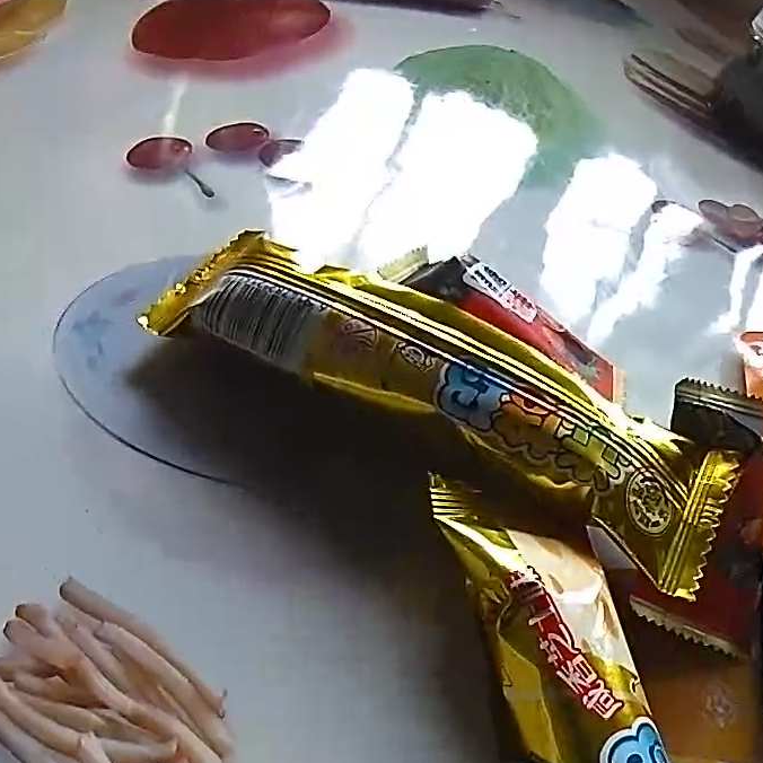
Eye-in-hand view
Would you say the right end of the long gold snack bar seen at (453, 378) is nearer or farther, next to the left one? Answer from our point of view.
nearer
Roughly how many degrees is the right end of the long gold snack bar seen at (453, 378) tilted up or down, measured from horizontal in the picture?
26 deg down
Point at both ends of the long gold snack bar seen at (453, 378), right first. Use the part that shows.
(734, 524) and (171, 252)
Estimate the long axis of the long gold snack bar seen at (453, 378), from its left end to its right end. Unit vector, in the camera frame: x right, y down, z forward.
[0.87, 0.43, -0.22]
